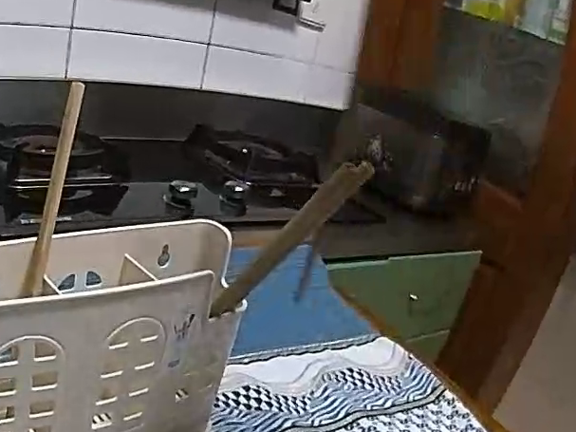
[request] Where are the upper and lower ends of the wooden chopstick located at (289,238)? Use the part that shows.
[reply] (365,160) and (211,315)
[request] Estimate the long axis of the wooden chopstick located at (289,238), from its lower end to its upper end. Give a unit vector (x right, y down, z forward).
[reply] [0.58, -0.60, -0.55]
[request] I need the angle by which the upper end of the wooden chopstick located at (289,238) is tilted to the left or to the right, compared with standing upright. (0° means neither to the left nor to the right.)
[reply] right by 23°
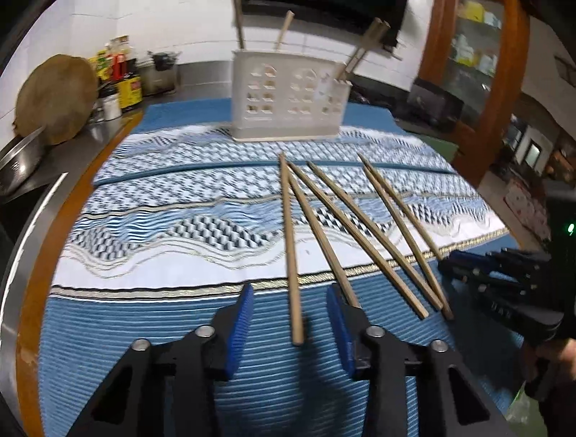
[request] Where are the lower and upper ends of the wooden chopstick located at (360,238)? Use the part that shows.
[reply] (425,317) and (288,162)
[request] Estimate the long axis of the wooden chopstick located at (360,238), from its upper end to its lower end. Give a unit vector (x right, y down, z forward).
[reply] [0.47, 0.64, -0.61]
